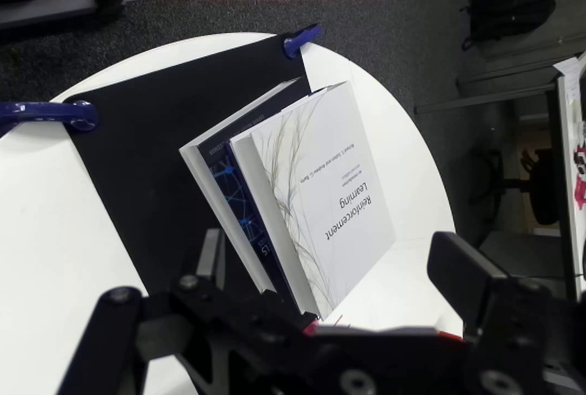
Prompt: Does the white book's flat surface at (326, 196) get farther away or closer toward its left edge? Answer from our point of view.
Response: closer

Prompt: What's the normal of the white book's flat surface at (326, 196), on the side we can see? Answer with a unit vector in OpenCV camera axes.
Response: (0.71, -0.01, -0.70)

